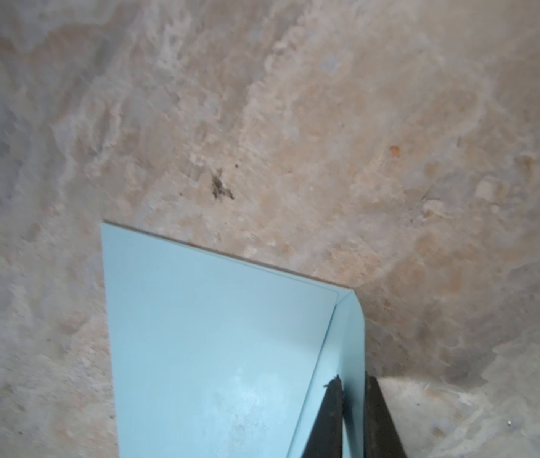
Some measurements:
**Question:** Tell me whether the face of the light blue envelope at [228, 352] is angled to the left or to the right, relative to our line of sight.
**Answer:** To the left.

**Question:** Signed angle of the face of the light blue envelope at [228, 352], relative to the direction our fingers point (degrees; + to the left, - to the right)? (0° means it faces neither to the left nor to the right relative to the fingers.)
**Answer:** 11

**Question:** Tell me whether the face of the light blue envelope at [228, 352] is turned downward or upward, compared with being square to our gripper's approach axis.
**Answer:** Upward.

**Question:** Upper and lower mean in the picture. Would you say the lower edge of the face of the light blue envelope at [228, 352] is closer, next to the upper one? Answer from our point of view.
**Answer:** No.

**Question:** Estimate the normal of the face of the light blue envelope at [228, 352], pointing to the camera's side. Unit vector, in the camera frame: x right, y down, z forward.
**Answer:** x=-0.47, y=0.18, z=-0.86

